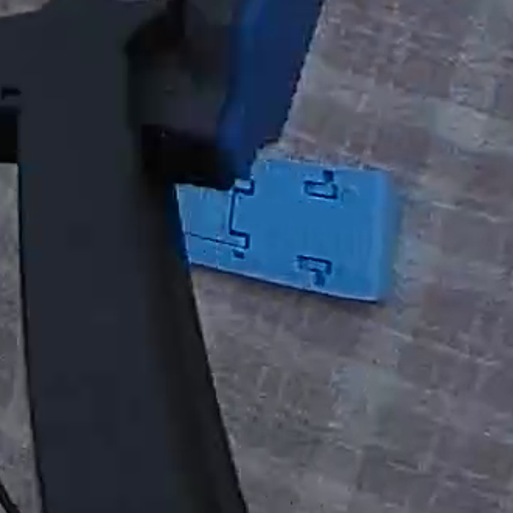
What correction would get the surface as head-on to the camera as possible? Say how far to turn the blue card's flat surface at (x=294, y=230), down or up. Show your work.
Normal (right, down, forward): x=-0.50, y=0.06, z=-0.86
Result: Turn it up by 3°.

